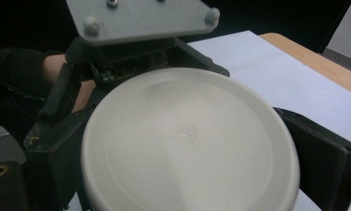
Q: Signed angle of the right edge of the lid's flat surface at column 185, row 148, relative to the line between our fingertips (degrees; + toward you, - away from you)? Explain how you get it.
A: Normal (right, down, forward): (0.07, -0.61, -0.79)
Line between the fingertips: (1.00, 0.01, 0.07)
Result: -1
